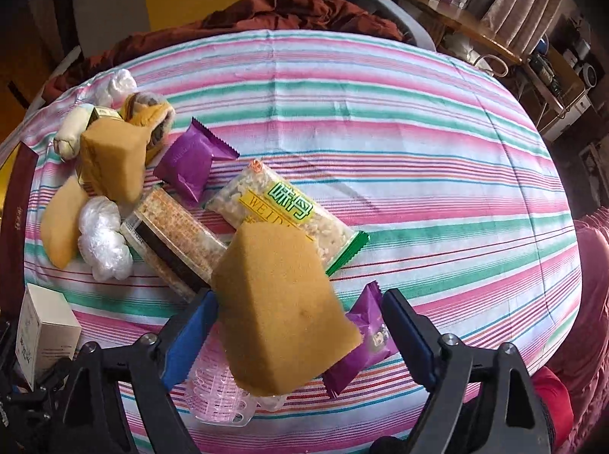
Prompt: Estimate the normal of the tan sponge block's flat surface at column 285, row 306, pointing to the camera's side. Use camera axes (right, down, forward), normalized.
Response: (0.38, -0.57, -0.73)

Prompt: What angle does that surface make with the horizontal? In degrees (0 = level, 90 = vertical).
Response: 26 deg

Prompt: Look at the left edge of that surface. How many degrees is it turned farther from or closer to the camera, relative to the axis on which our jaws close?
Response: closer by 21 deg

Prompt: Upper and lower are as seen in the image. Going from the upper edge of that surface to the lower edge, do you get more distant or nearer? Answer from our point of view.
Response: nearer

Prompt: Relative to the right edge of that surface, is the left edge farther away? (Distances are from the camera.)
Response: no

